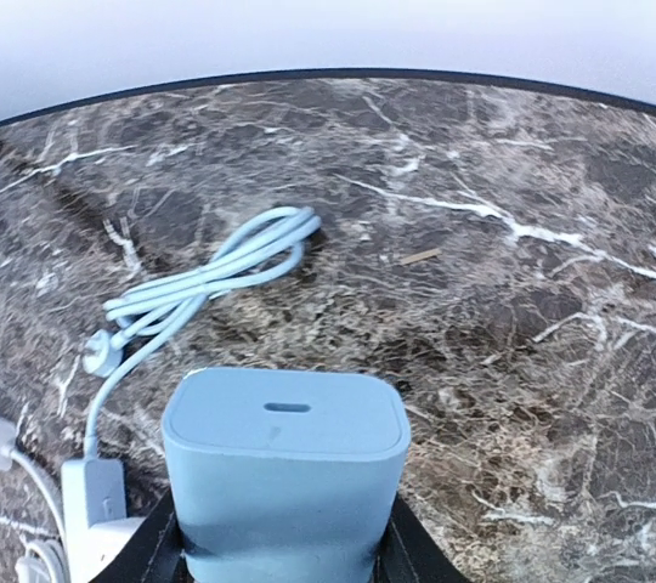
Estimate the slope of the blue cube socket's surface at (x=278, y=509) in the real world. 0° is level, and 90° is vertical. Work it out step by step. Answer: Normal (right, down, forward): [0.07, 0.31, -0.95]
Up: [-0.18, -0.32, -0.93]
Result: 40 degrees.
